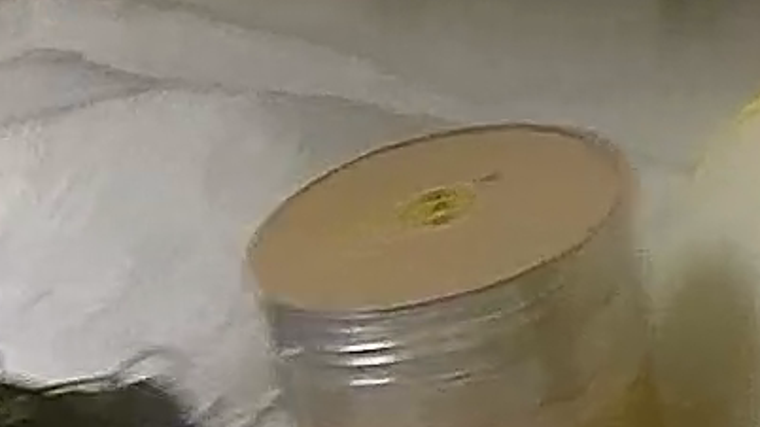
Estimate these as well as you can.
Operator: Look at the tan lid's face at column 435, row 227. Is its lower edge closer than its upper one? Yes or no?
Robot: Yes.
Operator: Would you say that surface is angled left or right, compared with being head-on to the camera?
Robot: Left.
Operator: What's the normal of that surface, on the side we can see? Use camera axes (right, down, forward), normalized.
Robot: x=-0.24, y=-0.87, z=-0.44
